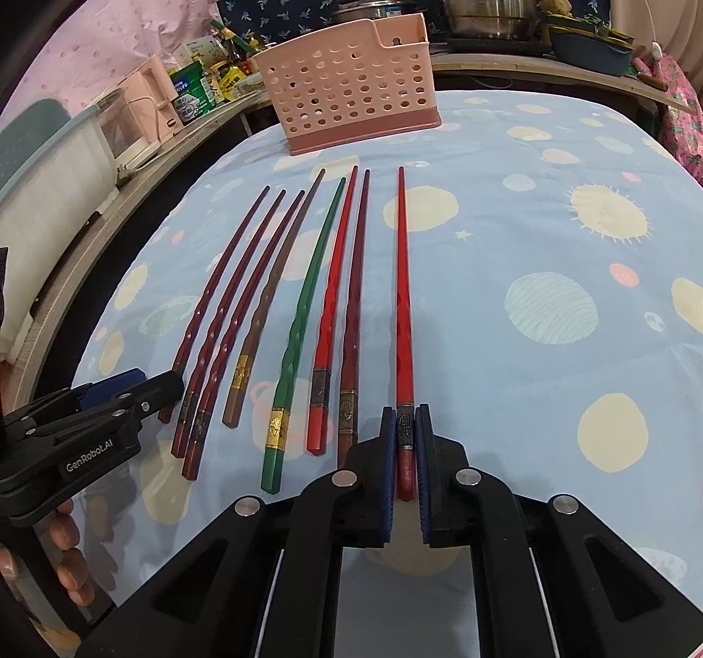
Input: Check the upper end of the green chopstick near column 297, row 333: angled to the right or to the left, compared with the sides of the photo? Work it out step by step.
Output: Ends: upper column 344, row 177; lower column 269, row 493
Result: Right.
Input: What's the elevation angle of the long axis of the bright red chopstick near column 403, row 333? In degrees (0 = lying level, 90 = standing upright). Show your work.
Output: Ends: upper column 401, row 167; lower column 406, row 500
Axis, lower to upper (right, down, forward): [0.08, -0.82, 0.56]
Up: [-0.30, -0.55, -0.78]
Result: 1°.
